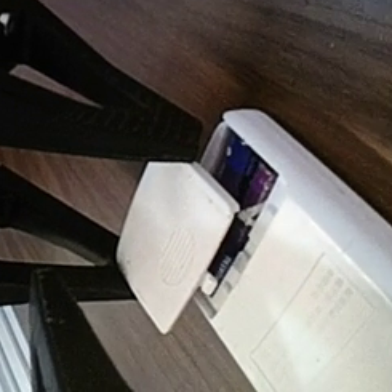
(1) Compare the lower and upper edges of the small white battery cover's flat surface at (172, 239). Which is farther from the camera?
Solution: lower
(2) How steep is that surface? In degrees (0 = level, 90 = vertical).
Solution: 2°
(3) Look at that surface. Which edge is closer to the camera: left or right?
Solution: right
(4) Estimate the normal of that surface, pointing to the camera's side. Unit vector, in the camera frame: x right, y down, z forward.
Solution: [-0.75, 0.14, -0.64]
